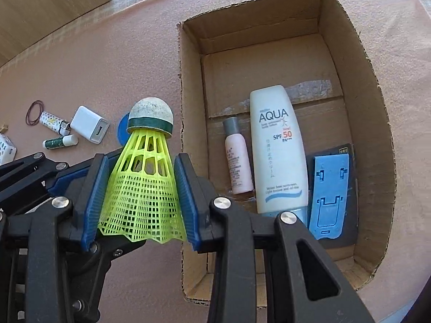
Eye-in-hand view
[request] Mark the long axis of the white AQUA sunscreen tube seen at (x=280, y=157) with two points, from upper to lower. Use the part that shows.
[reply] (x=267, y=87) and (x=283, y=229)
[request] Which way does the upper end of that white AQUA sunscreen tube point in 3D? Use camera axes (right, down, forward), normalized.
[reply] (-0.04, -0.97, 0.23)
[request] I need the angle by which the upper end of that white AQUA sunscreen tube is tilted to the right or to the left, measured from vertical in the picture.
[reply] To the left by 6 deg
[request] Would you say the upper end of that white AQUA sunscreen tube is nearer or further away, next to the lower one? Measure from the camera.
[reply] Further away
